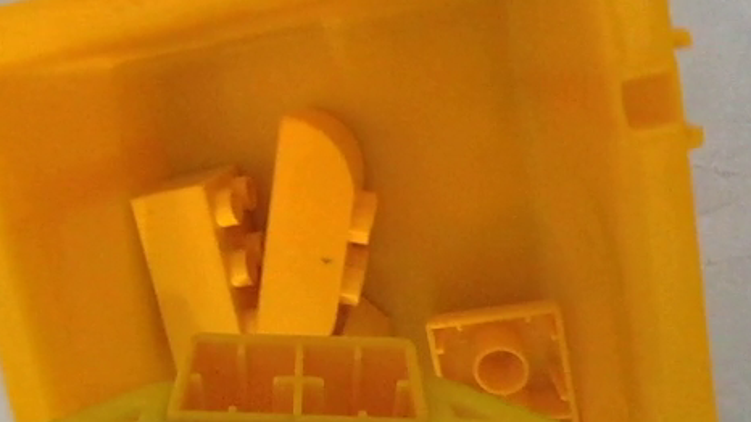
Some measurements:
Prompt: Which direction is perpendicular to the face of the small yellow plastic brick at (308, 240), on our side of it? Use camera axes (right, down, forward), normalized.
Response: [-0.01, 0.25, -0.97]

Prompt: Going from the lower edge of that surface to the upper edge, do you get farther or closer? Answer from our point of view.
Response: closer

